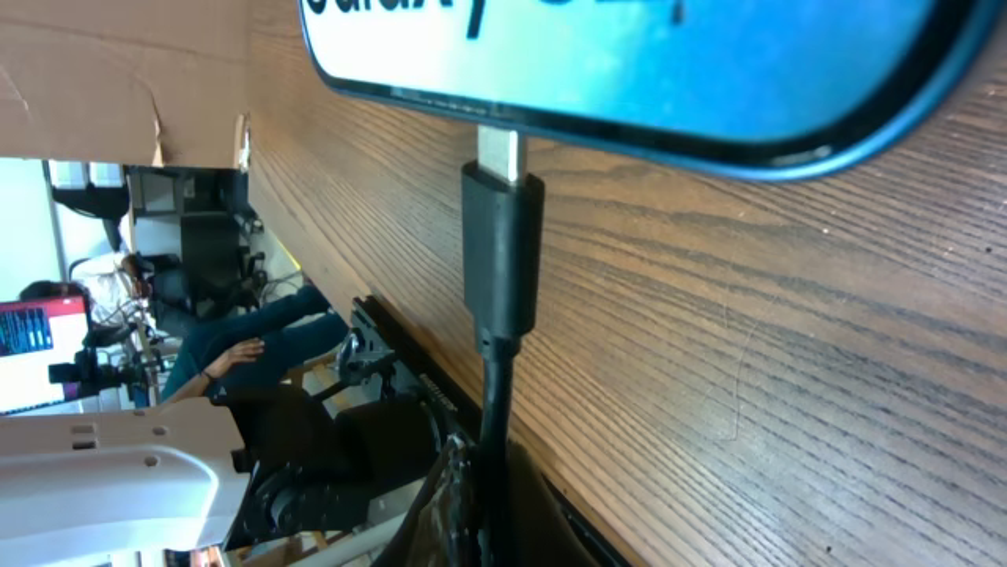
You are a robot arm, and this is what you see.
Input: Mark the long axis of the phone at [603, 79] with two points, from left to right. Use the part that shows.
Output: [302, 48] and [961, 117]
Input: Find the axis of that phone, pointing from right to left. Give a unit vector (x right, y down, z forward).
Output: (-0.69, -0.34, 0.64)
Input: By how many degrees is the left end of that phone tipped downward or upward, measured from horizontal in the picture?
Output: 6 degrees upward.
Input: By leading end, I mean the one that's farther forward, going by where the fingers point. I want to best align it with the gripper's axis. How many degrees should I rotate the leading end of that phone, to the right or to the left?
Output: Turn it 44 degrees to the right.
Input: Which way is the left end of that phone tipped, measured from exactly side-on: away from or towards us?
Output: Away from us.
